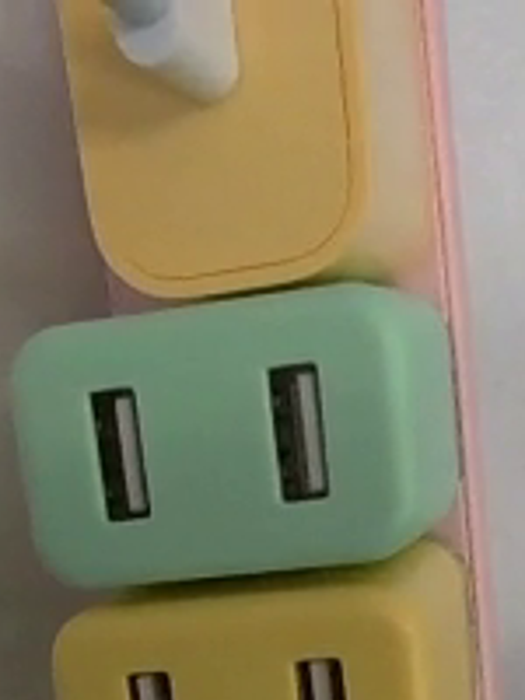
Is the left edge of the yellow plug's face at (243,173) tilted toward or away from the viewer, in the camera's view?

away

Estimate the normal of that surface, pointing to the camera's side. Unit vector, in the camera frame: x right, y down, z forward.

x=-0.23, y=-0.05, z=-0.97

